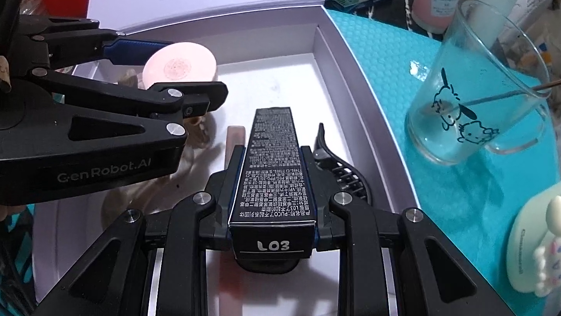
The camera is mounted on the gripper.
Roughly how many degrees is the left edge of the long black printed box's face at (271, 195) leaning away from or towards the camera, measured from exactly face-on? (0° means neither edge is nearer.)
Away from the camera by 4°
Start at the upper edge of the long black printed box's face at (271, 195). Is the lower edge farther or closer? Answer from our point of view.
Closer
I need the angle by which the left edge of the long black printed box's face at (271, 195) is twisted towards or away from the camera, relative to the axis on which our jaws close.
Away from the camera by 3°
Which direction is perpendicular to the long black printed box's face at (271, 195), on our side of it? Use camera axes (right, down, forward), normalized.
(-0.03, -0.83, -0.55)
